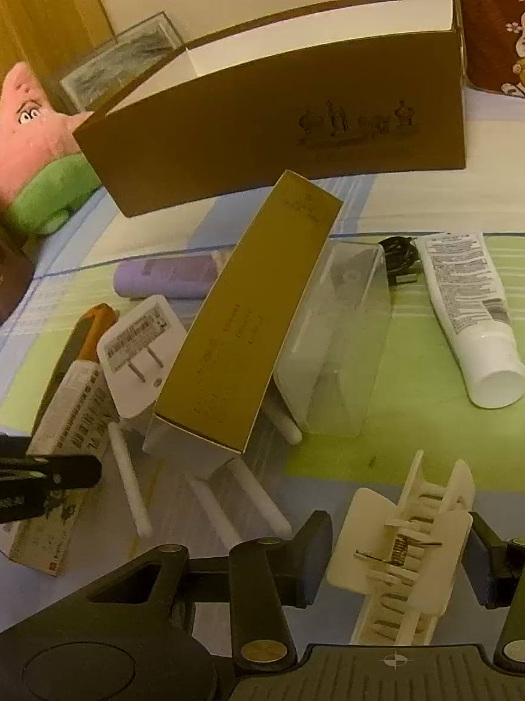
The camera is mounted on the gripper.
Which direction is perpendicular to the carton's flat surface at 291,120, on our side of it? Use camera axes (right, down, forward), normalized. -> [-0.24, 0.84, -0.49]
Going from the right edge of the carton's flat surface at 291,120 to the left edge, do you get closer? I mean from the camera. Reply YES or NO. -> NO
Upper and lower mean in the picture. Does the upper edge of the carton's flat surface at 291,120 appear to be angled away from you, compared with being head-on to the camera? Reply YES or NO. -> NO
